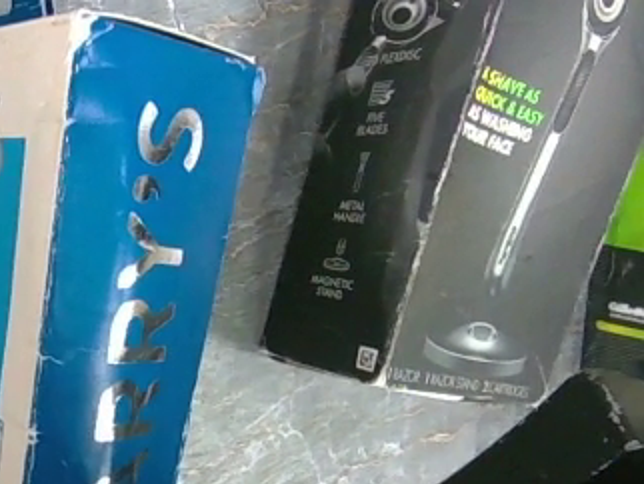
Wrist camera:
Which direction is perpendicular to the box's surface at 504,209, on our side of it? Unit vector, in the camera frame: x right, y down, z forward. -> [0.72, 0.13, -0.68]
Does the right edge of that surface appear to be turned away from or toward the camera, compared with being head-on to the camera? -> away
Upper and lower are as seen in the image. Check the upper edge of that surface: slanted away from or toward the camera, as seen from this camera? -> toward
